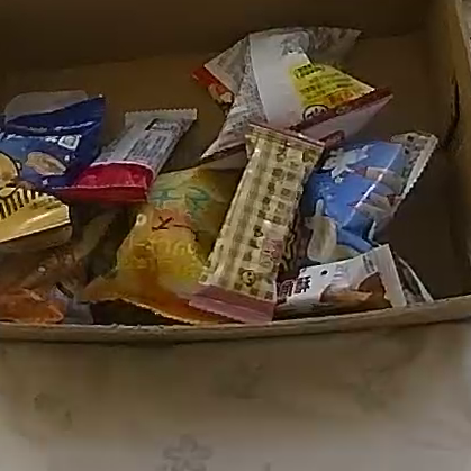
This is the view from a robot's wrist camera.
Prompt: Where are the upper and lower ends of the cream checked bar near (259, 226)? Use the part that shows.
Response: (286, 130) and (231, 322)

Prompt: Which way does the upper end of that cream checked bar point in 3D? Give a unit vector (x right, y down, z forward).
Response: (0.28, -0.93, 0.22)

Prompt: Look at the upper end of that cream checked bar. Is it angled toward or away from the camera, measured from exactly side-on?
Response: Away from the camera

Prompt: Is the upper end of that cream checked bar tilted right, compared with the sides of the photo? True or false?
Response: True

